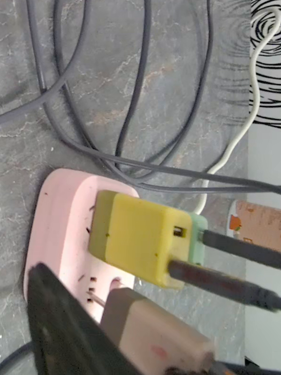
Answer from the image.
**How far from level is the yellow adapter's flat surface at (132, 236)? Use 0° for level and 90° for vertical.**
84 degrees

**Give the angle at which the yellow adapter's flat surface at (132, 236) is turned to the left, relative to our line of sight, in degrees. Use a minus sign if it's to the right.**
18

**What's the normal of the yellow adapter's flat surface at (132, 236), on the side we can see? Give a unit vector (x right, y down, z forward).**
[-0.28, -0.15, -0.95]

